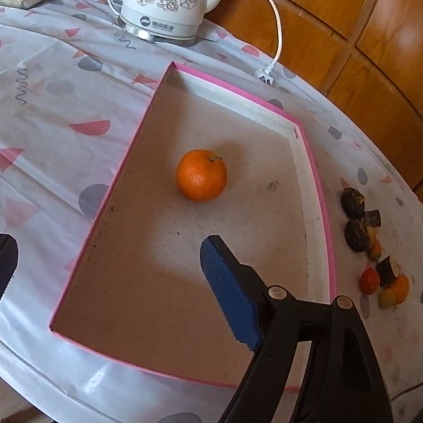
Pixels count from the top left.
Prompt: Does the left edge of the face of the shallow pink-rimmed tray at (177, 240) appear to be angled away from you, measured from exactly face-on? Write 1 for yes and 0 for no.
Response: 0

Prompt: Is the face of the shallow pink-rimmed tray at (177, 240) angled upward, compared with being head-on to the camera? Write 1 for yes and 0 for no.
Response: 1

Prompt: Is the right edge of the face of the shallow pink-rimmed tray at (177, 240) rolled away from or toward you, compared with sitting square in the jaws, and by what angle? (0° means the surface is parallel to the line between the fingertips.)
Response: away by 9°

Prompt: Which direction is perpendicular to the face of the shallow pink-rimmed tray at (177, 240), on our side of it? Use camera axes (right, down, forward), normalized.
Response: x=0.46, y=-0.50, z=-0.73

